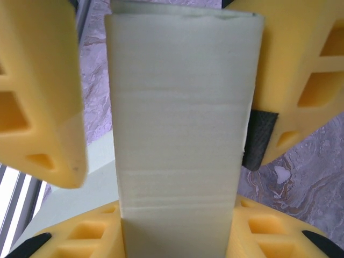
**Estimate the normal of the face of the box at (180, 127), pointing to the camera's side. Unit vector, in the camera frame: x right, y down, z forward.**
x=0.06, y=0.37, z=-0.93

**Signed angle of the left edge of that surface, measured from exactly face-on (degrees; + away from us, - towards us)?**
-6

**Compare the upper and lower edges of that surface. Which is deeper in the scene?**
lower

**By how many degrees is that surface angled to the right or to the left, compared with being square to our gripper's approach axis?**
right by 3°

